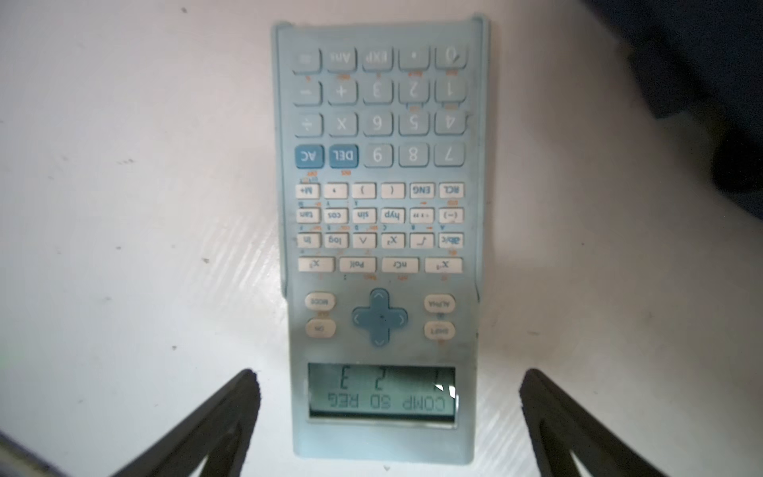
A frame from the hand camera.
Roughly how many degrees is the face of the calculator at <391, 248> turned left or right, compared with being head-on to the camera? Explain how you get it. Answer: Normal (right, down, forward): [-0.05, 0.12, -0.99]
Result: 1 deg left
